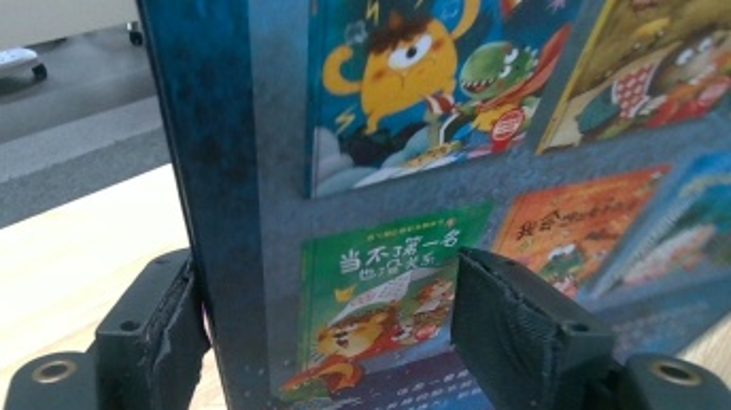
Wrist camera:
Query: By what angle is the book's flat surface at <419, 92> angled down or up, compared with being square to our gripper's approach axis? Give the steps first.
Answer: Normal (right, down, forward): x=0.39, y=0.58, z=-0.72
Fingers: x=-0.17, y=-0.20, z=0.96
Result: down by 25 degrees
